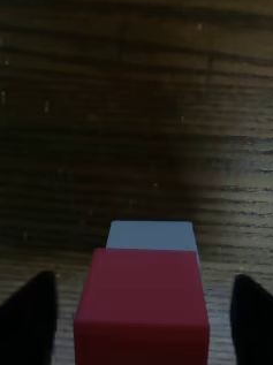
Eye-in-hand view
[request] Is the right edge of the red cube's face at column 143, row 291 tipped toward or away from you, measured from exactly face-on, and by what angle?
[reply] 3° away from me
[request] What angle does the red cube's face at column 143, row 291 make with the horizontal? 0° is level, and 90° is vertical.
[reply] 85°
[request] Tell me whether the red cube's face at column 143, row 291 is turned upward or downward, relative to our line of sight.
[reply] upward
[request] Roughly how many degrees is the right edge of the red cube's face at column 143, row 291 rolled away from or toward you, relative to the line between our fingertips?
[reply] 2° away from me
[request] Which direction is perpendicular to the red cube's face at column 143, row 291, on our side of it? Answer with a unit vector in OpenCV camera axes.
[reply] x=0.02, y=-0.91, z=-0.41
